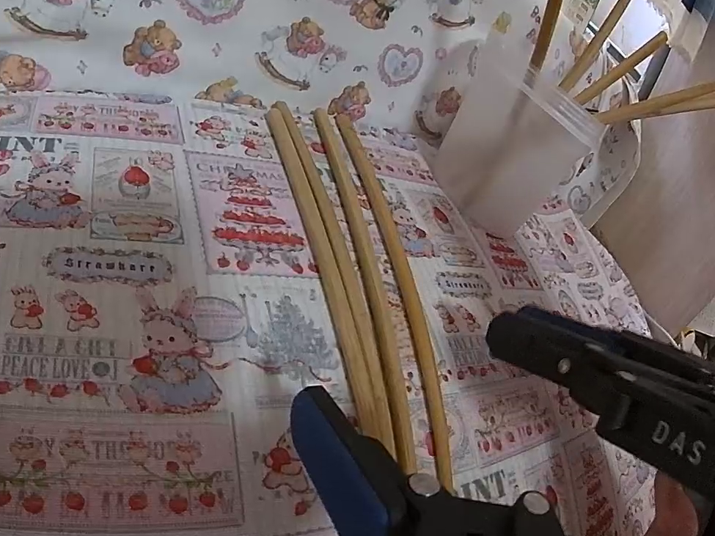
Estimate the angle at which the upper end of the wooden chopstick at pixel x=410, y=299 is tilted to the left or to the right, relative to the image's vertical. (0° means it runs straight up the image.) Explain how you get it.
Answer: Ends: upper x=340, y=113; lower x=447, y=493
Result: 16 degrees left.
